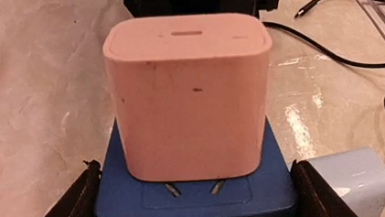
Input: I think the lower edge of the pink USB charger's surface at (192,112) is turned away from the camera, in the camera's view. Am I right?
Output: Yep
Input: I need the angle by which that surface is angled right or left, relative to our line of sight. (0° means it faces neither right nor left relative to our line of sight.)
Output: 3° right
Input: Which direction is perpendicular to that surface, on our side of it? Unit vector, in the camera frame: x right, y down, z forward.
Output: [0.05, 0.58, -0.82]
